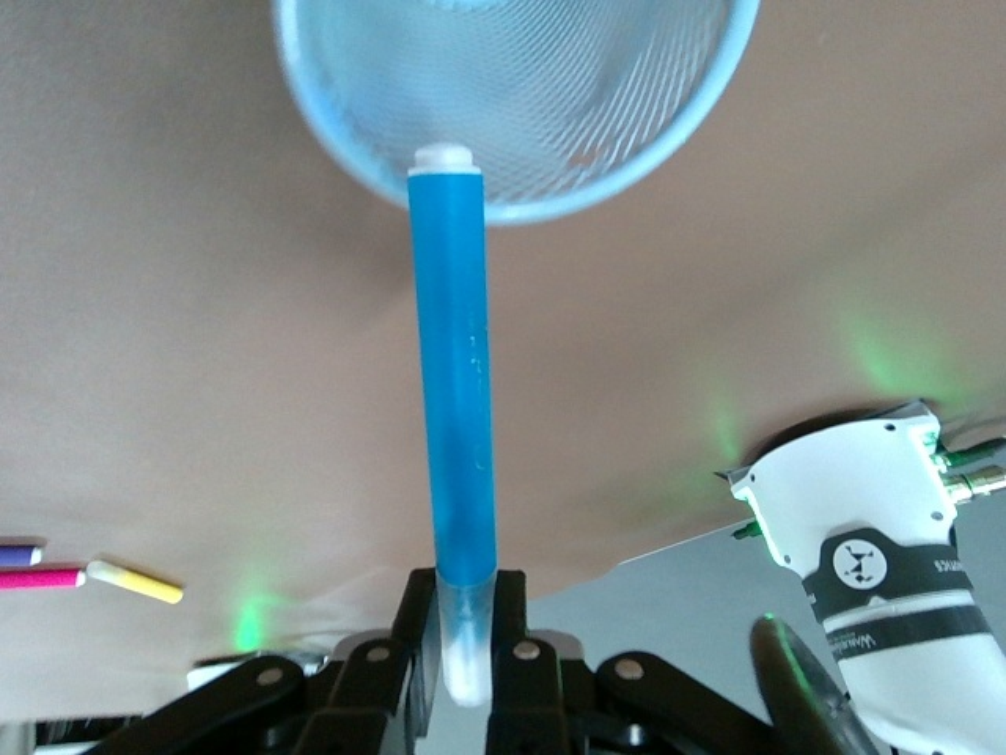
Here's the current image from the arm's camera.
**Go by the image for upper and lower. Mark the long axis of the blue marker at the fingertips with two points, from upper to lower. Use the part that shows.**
(x=446, y=145) and (x=471, y=707)

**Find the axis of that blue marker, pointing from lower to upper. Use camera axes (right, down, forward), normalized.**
[-0.02, -0.95, -0.30]

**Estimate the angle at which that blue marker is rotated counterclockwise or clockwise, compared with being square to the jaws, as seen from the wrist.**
0 degrees

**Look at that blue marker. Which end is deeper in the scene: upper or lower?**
The lower end

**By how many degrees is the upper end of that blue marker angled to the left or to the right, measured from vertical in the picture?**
To the left by 3 degrees

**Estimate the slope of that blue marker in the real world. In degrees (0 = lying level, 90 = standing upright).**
40 degrees

